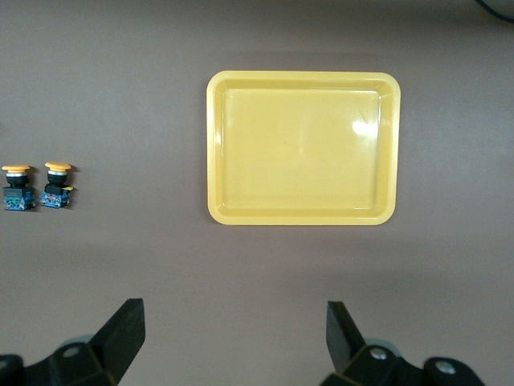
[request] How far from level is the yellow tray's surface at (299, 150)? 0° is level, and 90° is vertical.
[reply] 0°
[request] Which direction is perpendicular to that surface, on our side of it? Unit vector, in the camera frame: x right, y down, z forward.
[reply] [0.01, 0.10, -0.99]
